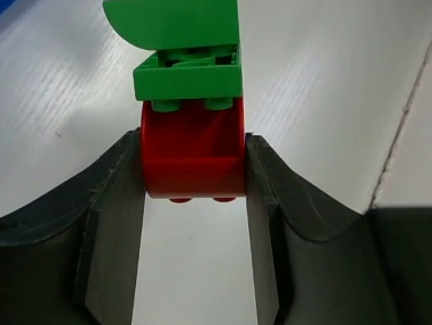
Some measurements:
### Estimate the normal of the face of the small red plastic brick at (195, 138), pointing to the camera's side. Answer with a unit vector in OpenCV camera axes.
[-0.06, -0.04, -1.00]

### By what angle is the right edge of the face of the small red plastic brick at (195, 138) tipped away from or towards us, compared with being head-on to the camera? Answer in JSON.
{"direction": "towards", "degrees": 6}

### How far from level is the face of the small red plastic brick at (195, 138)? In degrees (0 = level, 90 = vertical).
25 deg

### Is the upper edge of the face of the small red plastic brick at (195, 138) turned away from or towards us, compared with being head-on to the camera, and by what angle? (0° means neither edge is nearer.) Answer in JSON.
{"direction": "away", "degrees": 6}

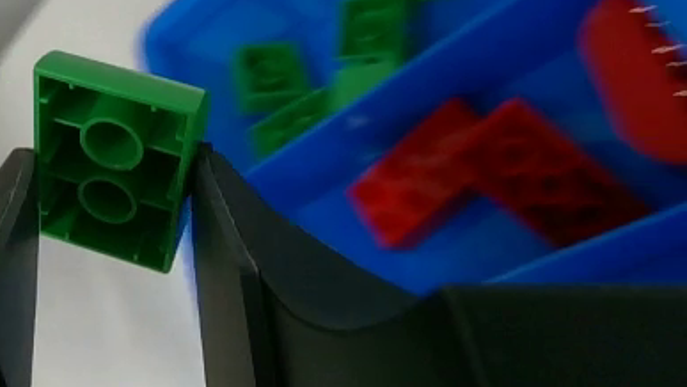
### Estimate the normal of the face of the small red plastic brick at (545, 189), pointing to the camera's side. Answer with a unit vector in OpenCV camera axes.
[-0.31, 0.52, -0.80]

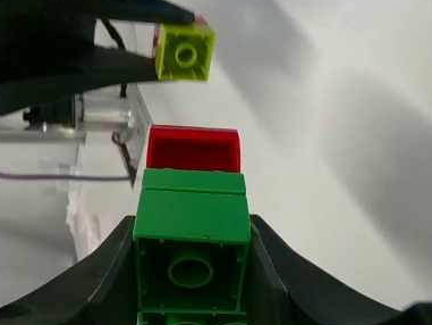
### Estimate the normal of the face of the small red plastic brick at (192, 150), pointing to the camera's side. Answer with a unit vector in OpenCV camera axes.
[0.09, -0.38, -0.92]

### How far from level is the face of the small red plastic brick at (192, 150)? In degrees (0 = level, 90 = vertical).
69 deg

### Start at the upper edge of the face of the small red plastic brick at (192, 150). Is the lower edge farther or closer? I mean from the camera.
Closer

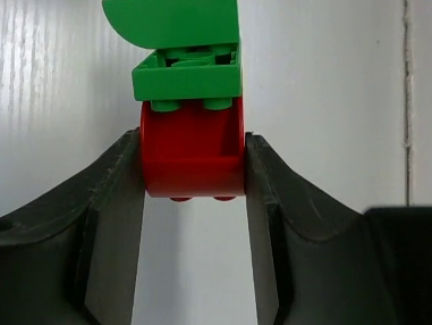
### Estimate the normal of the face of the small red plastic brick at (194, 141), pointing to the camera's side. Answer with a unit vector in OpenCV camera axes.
[-0.06, 0.09, -0.99]

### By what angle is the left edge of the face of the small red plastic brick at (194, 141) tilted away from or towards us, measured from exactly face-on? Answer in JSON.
{"direction": "away", "degrees": 6}

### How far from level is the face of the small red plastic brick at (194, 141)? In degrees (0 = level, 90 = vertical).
25 deg

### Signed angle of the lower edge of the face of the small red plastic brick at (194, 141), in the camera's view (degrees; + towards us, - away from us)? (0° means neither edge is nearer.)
-3

